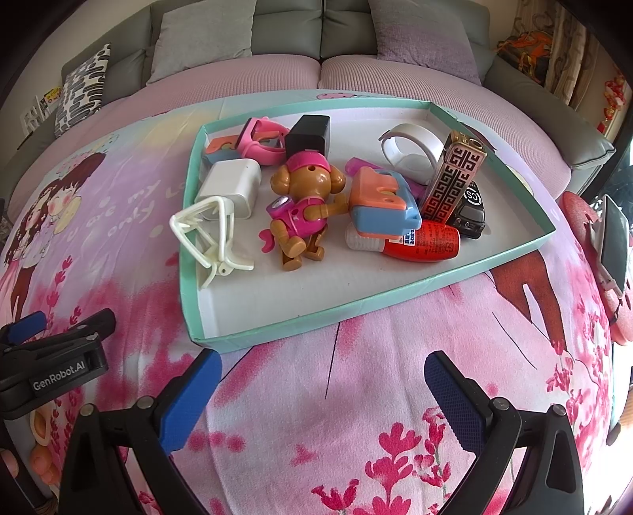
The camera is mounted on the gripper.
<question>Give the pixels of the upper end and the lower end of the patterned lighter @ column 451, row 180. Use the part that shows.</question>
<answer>column 472, row 137 and column 428, row 222</answer>
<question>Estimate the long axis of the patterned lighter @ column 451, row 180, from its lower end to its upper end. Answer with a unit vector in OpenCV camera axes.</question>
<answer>x=0.00, y=-0.52, z=-0.86</answer>
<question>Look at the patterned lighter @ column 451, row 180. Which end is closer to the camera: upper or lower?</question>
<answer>Upper.</answer>
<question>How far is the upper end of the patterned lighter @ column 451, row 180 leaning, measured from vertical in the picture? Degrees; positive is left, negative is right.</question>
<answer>-27</answer>
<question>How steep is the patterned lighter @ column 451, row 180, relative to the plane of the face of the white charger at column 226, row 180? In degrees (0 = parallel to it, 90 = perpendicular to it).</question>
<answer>89°.</answer>
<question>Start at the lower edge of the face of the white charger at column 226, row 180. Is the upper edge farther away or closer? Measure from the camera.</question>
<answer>Farther away.</answer>
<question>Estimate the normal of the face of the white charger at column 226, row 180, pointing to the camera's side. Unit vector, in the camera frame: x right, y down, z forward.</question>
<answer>x=0.01, y=-0.51, z=-0.86</answer>
